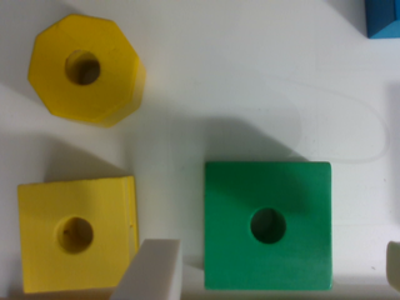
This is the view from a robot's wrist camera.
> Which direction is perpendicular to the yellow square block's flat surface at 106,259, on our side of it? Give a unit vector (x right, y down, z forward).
[0.04, -0.03, -1.00]
